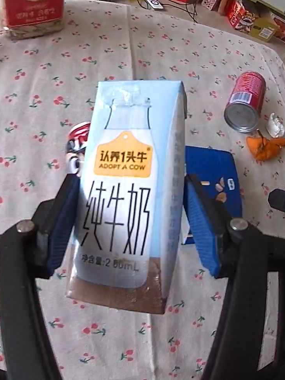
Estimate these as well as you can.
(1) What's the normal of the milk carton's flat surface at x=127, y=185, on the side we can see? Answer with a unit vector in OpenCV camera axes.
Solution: [-0.16, -0.17, -0.97]
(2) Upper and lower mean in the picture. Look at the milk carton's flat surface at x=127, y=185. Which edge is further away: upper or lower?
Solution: upper
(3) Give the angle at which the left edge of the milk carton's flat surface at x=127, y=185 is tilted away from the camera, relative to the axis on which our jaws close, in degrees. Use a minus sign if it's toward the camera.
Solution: 13
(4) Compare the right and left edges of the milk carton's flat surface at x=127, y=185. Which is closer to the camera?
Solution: right
